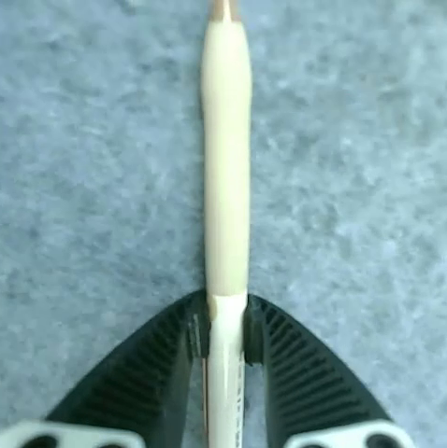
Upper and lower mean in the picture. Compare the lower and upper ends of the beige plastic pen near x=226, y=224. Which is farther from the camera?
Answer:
lower
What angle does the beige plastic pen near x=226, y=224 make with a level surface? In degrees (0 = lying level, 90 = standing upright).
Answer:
2 deg
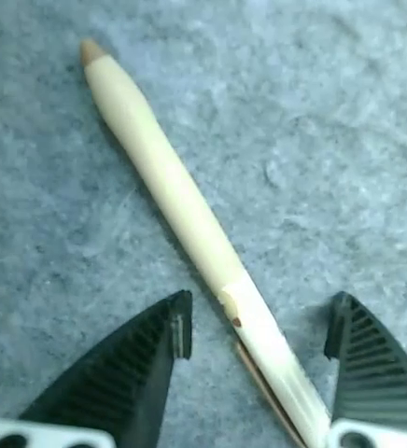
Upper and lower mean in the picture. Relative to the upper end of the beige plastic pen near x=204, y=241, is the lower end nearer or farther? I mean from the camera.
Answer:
farther
